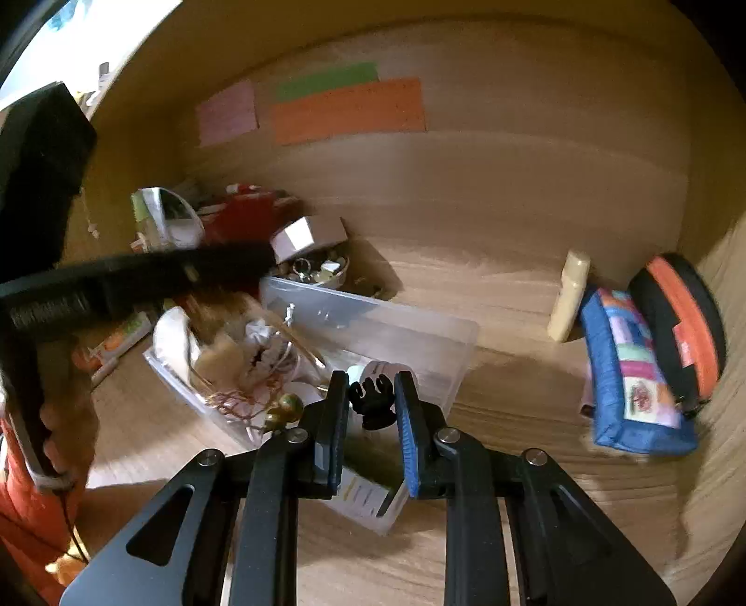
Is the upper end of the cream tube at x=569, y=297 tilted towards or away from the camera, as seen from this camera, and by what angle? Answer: towards by 30 degrees
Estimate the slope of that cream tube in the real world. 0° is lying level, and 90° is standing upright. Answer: 88 degrees
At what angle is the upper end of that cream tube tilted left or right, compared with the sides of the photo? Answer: right by 15 degrees
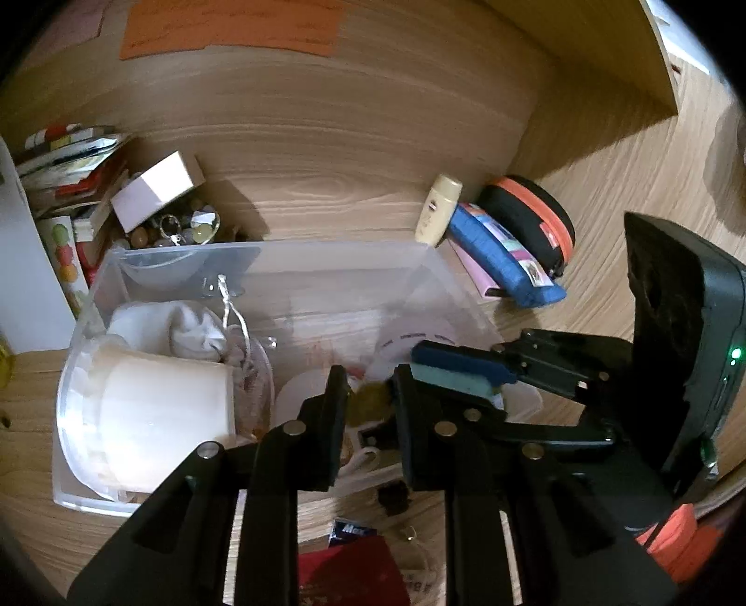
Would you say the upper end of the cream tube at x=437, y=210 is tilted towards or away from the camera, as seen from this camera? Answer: towards
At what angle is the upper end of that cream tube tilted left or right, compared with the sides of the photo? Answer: right by 22 degrees
